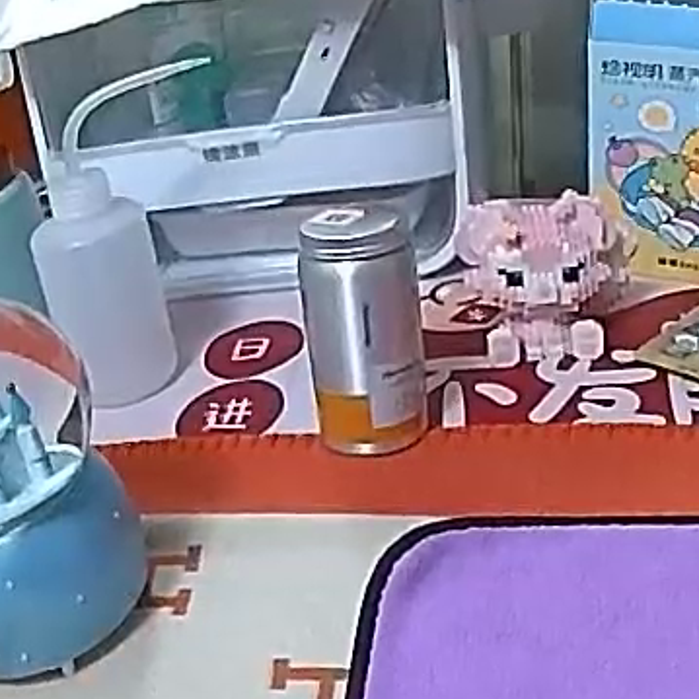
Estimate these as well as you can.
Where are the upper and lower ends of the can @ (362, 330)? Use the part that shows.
(351, 206) and (374, 456)
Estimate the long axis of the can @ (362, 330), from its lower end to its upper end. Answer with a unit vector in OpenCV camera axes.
(-0.10, -0.92, -0.39)
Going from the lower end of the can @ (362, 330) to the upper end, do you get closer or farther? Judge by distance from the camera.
closer
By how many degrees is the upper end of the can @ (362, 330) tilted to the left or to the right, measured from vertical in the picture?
5 degrees to the left
